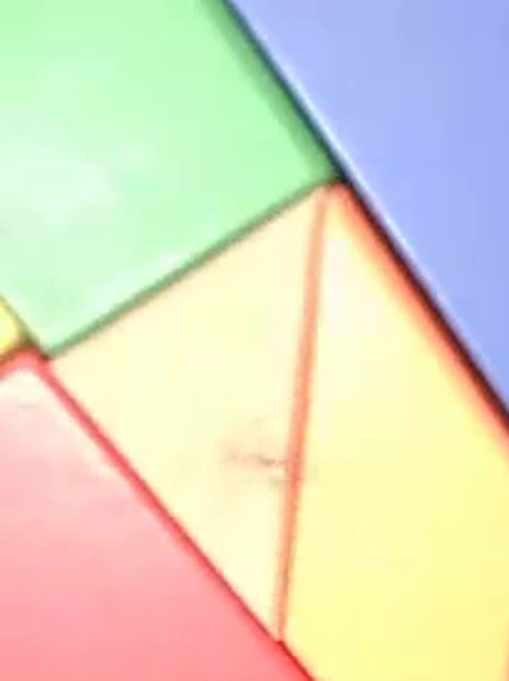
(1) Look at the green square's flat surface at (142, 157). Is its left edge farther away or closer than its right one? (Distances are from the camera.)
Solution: farther away
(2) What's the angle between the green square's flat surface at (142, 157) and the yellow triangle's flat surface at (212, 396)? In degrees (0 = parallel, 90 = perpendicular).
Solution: 0 degrees
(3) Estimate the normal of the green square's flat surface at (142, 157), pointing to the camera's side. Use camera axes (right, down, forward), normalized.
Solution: [-0.44, 0.21, -0.87]
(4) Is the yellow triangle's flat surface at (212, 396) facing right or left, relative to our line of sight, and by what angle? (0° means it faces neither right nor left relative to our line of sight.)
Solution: 28 degrees left
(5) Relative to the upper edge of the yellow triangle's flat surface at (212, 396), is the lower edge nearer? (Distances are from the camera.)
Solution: no
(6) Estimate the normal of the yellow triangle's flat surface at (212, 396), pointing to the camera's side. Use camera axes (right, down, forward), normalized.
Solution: [-0.43, 0.22, -0.88]
